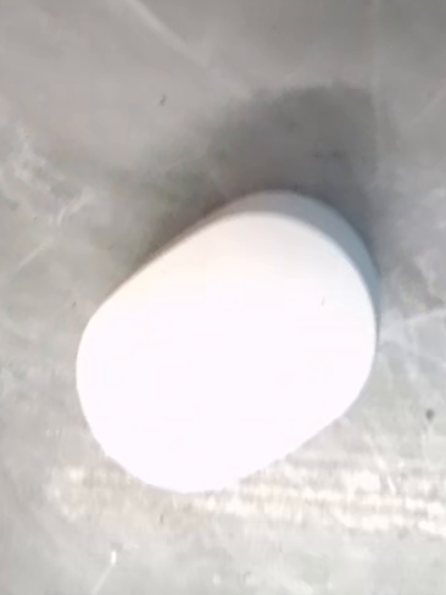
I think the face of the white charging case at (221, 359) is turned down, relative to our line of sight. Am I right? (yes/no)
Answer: yes
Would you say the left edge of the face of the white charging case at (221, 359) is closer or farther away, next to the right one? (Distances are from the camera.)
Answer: farther away
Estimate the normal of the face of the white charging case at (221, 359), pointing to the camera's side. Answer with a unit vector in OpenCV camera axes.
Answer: [-0.22, 0.36, -0.91]
